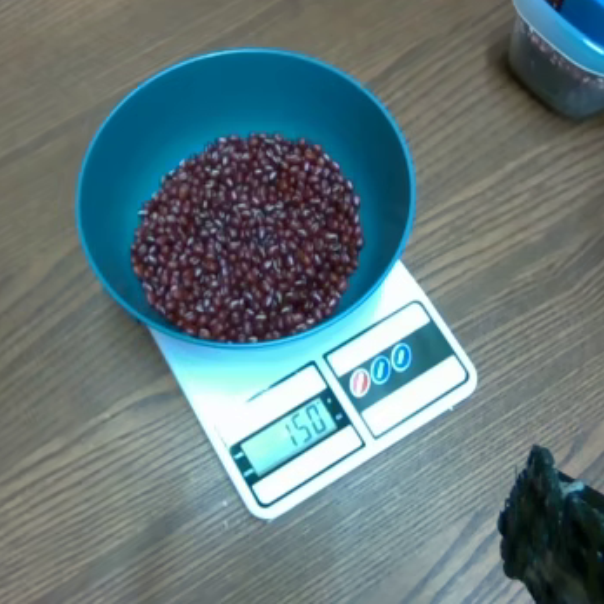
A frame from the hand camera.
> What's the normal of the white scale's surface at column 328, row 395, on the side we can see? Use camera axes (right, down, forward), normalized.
[0.07, -0.26, -0.96]
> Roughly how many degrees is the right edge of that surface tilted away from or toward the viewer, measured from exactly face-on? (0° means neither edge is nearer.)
away by 7 degrees
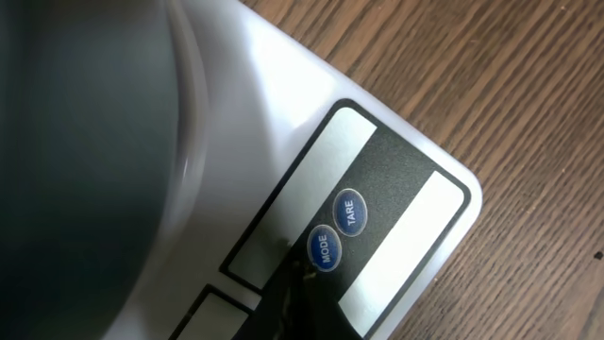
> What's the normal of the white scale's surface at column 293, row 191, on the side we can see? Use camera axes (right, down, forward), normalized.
[0.04, 0.07, -1.00]
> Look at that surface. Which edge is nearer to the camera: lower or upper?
upper
